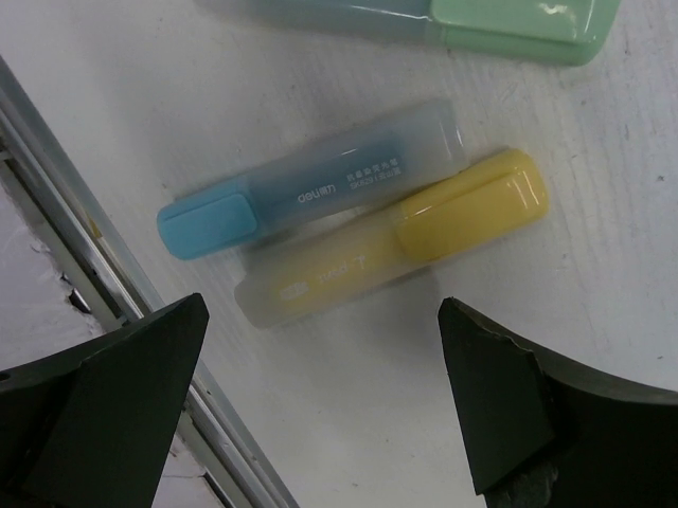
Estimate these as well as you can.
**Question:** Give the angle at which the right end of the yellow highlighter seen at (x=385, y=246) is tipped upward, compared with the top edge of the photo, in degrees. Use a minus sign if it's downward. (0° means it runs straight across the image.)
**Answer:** 23

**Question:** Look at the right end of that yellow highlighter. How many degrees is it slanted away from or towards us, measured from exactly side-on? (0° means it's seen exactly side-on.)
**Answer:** Towards by 24°.

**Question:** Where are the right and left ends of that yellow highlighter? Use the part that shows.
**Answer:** (x=542, y=179) and (x=240, y=308)

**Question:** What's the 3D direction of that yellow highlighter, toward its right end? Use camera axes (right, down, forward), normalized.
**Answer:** x=0.81, y=-0.36, z=-0.46

